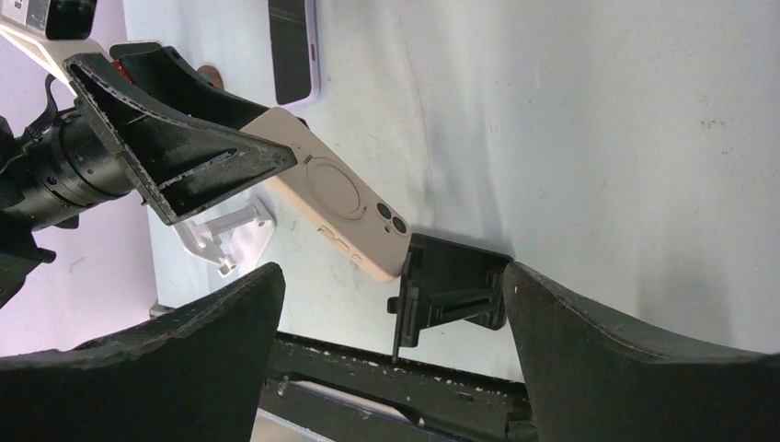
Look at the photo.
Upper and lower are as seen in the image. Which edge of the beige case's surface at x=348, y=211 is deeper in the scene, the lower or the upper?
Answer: the upper edge
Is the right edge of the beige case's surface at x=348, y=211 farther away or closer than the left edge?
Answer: farther away
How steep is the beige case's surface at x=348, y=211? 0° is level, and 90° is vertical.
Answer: 82 degrees
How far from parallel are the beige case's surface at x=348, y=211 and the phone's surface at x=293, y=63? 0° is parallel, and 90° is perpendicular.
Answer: 81 degrees
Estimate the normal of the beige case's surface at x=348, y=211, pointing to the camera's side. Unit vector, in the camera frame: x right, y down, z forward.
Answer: (0.57, -0.46, -0.68)
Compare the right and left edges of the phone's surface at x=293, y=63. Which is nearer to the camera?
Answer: the right edge
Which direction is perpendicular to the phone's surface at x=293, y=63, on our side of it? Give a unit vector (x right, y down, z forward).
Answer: (-0.59, 0.09, -0.80)
